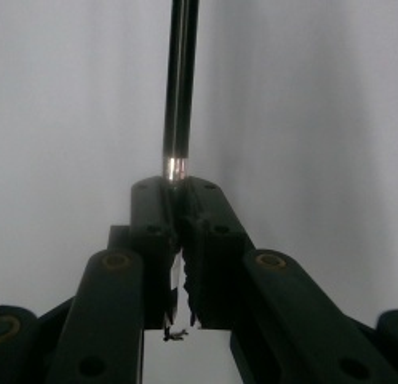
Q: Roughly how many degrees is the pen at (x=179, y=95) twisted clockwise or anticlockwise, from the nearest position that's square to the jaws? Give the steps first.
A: Ends: upper (x=185, y=0); lower (x=175, y=180)
Axis, lower to upper (right, down, forward): [0.07, -0.98, -0.20]
Fingers: [-0.17, -0.31, 0.94]
Result: 2 degrees clockwise
